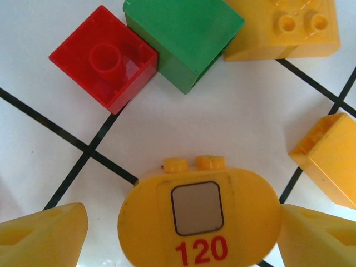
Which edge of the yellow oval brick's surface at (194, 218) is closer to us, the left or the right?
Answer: Left.
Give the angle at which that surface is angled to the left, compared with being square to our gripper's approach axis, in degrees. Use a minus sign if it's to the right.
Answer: -7
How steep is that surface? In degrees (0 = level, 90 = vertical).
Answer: 2°.
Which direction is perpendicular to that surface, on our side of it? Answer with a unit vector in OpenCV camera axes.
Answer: [0.10, -0.11, -0.99]
